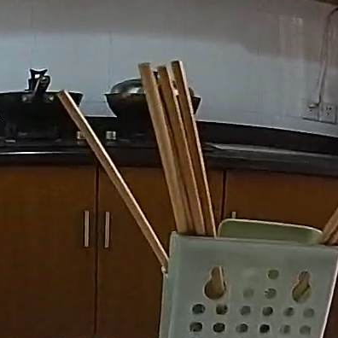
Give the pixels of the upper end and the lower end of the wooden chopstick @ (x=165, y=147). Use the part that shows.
(x=143, y=62) and (x=185, y=234)
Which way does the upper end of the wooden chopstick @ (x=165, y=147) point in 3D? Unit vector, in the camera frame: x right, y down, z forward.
x=-0.19, y=-0.87, z=-0.45
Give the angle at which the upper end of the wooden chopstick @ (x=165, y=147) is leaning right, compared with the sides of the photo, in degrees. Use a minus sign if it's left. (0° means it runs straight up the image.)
-14
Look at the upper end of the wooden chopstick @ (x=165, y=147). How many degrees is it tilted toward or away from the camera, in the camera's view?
Toward by 25 deg.
